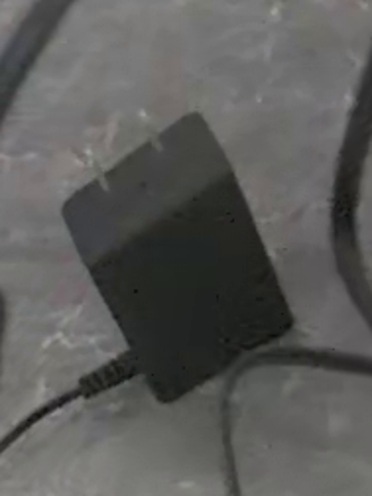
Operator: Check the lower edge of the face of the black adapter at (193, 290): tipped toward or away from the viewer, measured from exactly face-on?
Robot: Away
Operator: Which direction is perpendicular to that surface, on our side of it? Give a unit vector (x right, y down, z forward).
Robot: (0.33, 0.54, -0.77)
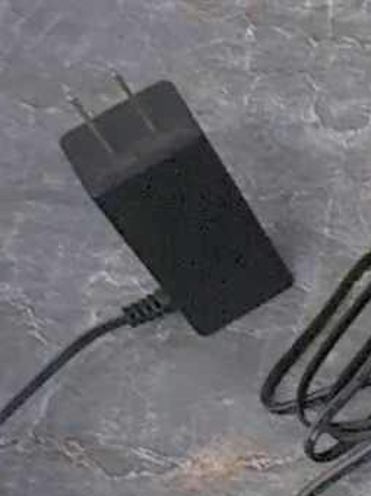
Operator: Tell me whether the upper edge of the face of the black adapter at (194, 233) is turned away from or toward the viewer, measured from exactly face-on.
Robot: Toward
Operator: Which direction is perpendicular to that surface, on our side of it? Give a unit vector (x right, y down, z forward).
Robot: (0.28, 0.50, -0.82)
